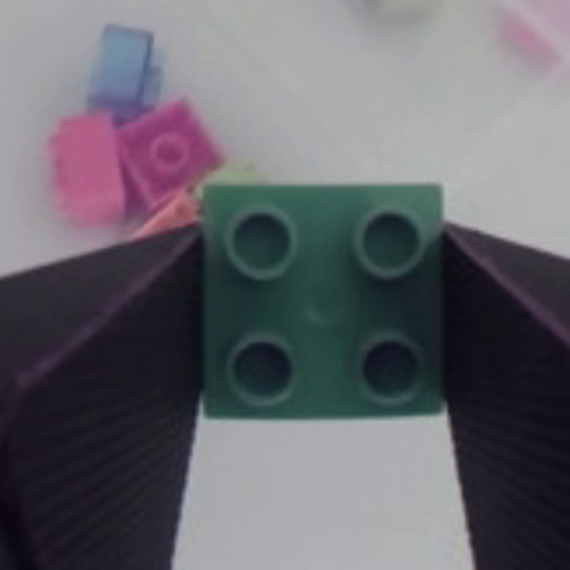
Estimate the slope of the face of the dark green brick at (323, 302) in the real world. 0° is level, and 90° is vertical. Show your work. Normal (right, down, forward): (0.00, 0.11, -0.99)
Up: (0.15, -0.24, -0.96)
Result: 22 deg
